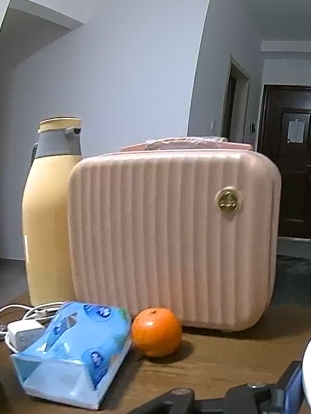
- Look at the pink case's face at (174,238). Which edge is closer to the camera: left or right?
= The right edge.
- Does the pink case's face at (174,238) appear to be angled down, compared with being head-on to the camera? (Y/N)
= Y
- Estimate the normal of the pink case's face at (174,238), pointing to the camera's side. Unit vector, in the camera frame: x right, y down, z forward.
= [-0.44, 0.10, -0.89]
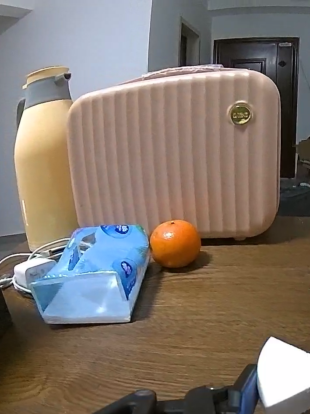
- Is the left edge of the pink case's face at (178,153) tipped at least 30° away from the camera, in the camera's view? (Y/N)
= N
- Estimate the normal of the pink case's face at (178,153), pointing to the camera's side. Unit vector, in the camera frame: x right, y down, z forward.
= [-0.32, 0.27, -0.91]
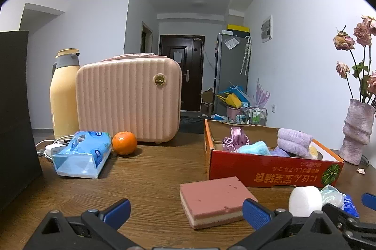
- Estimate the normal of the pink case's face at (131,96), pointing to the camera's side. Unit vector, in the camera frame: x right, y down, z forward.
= [-0.01, 0.26, -0.97]
